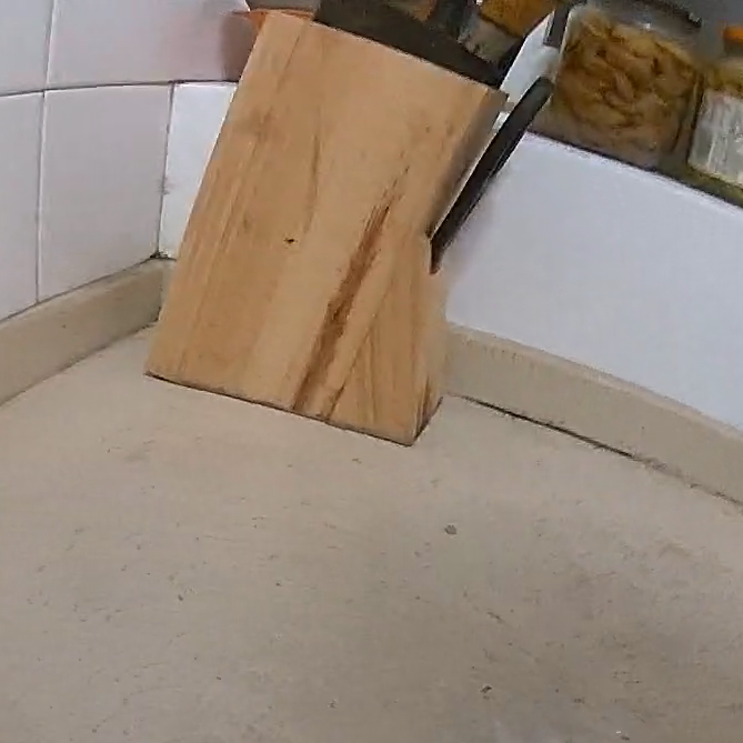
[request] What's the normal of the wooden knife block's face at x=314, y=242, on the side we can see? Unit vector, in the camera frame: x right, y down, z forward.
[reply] x=-0.26, y=0.30, z=-0.92
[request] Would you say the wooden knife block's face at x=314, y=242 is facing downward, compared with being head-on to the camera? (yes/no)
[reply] yes
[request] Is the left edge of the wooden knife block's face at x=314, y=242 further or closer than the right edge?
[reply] further
